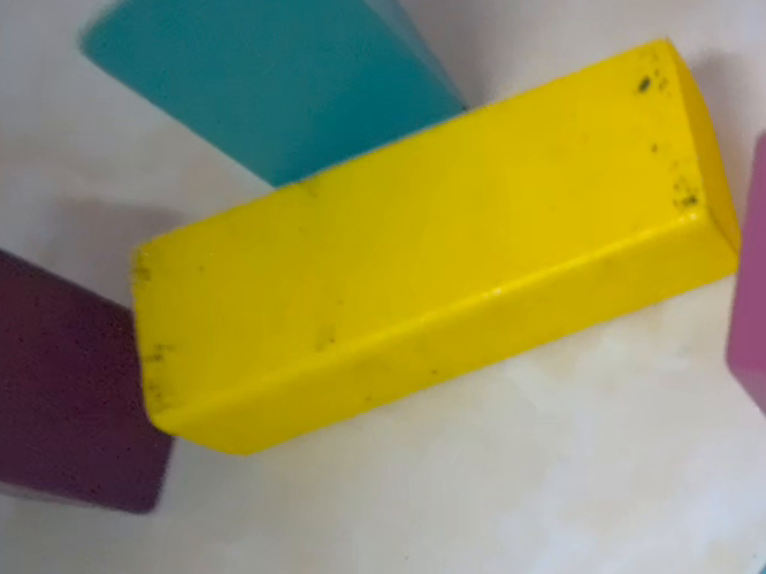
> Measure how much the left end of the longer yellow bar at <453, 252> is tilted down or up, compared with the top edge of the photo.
down by 23 degrees
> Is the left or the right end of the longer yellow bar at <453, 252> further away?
left
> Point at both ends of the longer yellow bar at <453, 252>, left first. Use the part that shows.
<126, 391> and <718, 140>
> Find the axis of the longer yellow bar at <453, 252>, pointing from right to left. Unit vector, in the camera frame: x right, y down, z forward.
[-0.78, 0.42, 0.46]
